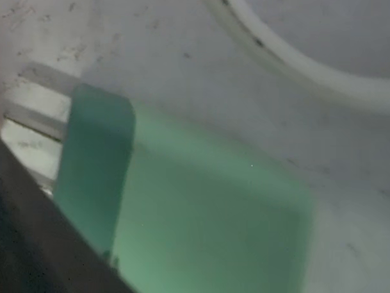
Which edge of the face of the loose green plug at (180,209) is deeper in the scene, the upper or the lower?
Lower

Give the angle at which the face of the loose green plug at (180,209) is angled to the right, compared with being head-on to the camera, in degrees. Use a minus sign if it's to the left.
7

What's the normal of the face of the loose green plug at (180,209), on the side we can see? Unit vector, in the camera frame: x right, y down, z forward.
x=0.16, y=0.22, z=-0.96

